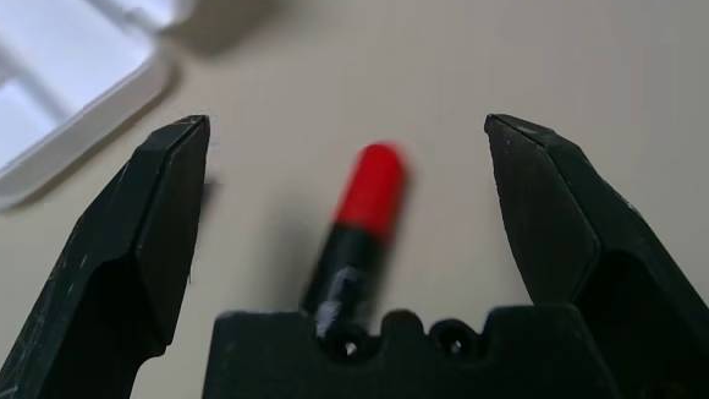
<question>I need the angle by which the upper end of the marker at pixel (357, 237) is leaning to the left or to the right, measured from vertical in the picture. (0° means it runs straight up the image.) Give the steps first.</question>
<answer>Ends: upper (395, 147); lower (316, 335)
Result: 23 deg right.</answer>
